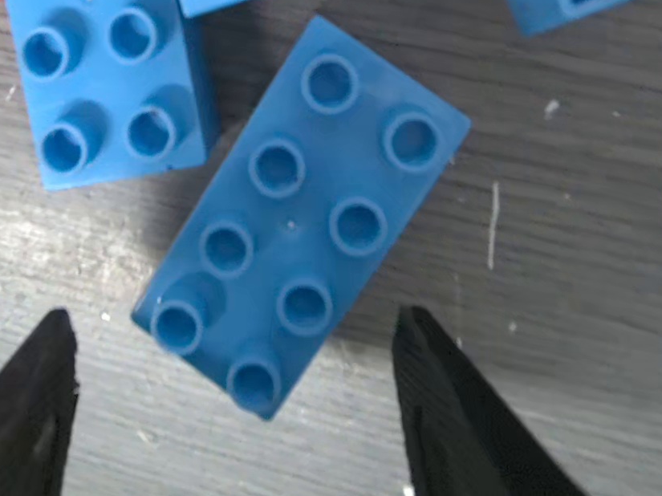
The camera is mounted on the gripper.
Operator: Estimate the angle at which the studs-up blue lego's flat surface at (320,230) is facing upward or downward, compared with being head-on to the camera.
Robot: Down by 20°
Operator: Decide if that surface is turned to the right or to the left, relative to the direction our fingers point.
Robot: Left
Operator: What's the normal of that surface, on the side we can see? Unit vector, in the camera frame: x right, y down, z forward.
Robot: (0.00, 0.36, -0.93)
